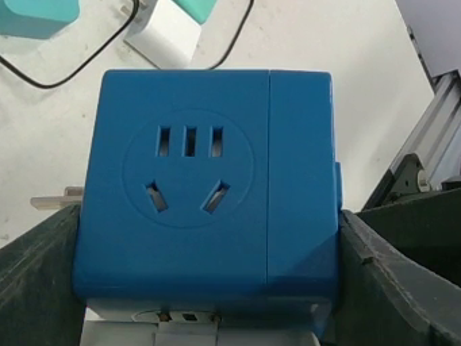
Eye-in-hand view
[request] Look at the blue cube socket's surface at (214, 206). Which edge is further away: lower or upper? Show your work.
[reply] Normal (right, down, forward): x=-0.02, y=-0.43, z=-0.90
Result: The upper edge.
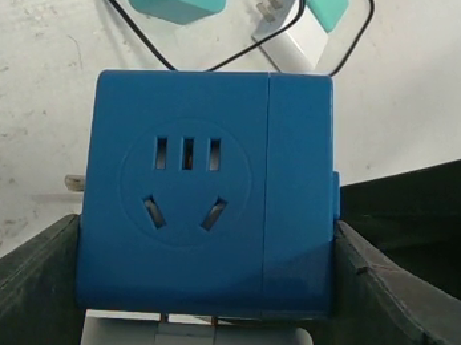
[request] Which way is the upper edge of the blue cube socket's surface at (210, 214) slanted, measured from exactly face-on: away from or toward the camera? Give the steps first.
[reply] Normal (right, down, forward): x=-0.03, y=-0.30, z=-0.95
Result: Away from the camera.
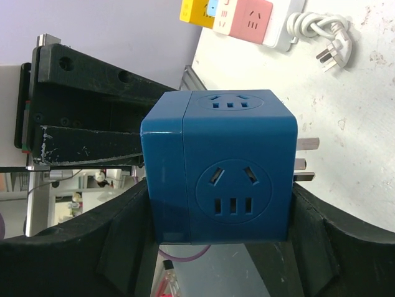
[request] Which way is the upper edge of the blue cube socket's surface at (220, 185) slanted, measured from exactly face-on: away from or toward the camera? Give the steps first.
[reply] Normal (right, down, forward): x=-0.07, y=0.34, z=-0.94
Result: Toward the camera.
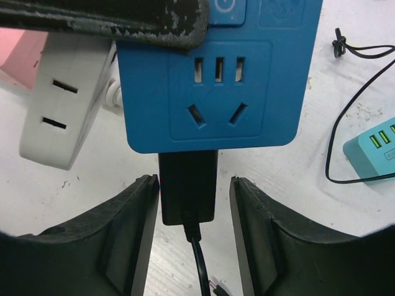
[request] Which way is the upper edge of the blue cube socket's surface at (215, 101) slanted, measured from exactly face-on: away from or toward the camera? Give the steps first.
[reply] Normal (right, down, forward): x=0.10, y=0.48, z=-0.87
Result: Toward the camera.
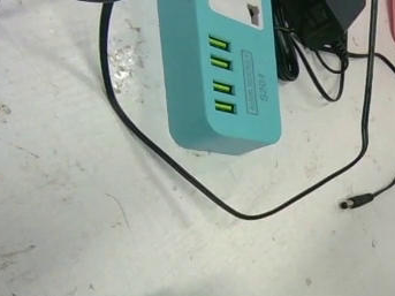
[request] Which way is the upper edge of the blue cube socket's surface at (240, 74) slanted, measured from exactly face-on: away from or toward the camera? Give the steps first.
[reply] Normal (right, down, forward): x=0.55, y=-0.21, z=-0.81
Result: Away from the camera.
